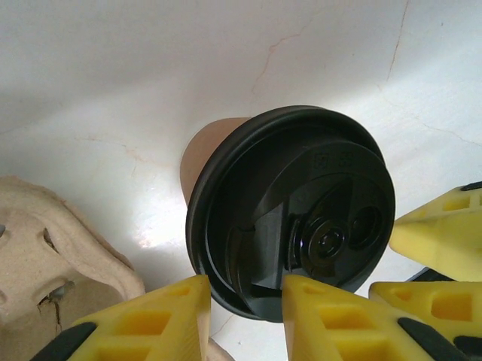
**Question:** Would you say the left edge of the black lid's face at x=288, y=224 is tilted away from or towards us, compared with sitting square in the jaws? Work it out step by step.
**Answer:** Normal (right, down, forward): (0.43, 0.26, -0.86)
Line between the fingertips: (1.00, -0.02, -0.02)
Result: towards

